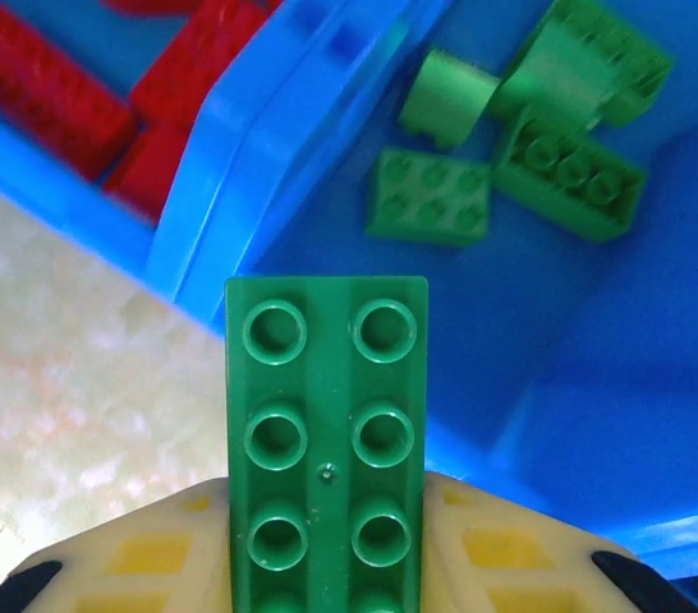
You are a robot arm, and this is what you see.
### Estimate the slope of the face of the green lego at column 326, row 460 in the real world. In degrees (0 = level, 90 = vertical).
11 degrees

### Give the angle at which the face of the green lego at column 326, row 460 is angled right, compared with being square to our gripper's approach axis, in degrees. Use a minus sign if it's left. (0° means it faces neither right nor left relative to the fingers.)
5

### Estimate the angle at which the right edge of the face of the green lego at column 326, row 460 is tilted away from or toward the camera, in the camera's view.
away by 5 degrees

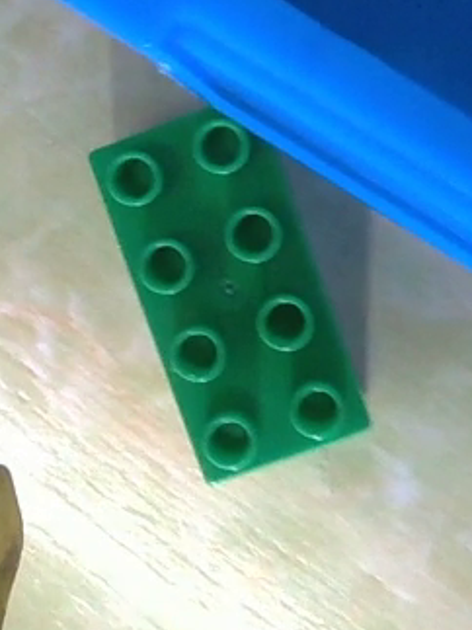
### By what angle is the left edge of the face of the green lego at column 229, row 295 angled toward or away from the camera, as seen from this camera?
away by 7 degrees

